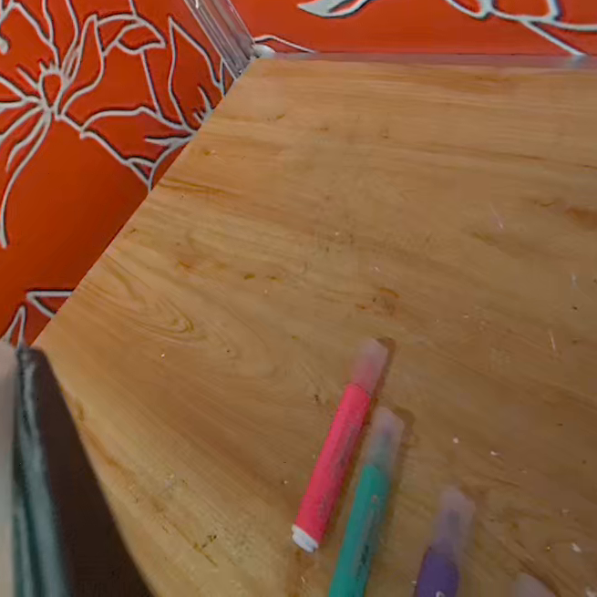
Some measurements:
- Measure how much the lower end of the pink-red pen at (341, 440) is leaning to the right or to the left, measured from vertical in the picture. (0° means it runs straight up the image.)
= 20 degrees left
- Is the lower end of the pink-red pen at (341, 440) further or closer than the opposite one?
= Closer
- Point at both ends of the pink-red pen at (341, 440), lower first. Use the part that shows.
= (302, 548) and (377, 341)
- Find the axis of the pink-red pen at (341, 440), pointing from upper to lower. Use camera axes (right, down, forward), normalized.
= [-0.41, 0.78, -0.47]
